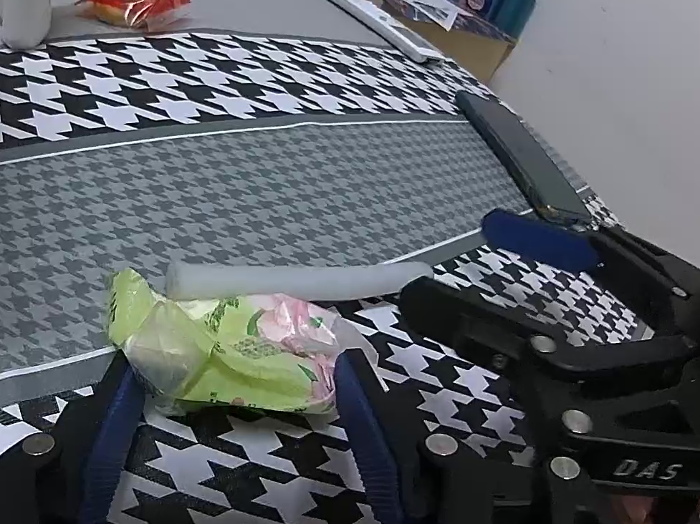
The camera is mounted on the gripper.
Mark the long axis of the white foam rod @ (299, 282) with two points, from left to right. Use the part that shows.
(165, 282) and (431, 280)
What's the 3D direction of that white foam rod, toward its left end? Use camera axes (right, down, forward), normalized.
(-0.81, -0.02, -0.58)
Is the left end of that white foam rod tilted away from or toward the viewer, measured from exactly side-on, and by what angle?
toward by 32°
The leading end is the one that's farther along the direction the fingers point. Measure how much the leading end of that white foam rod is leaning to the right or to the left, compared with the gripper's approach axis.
right by 70°
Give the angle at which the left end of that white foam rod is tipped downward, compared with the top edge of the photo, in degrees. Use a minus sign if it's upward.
0
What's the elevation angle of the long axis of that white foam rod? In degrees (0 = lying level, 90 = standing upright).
4°
